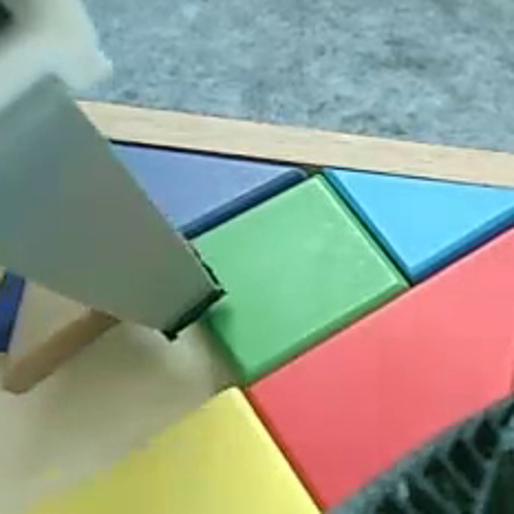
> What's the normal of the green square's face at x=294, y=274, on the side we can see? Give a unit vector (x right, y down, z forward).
(-0.21, -0.55, -0.81)
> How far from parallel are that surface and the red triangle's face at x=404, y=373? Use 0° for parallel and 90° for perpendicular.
1°
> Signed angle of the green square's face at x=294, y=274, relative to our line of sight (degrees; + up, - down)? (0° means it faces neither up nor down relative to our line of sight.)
33
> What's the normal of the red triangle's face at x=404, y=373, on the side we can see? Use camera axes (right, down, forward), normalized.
(-0.20, -0.54, -0.82)
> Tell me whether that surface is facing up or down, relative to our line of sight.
up
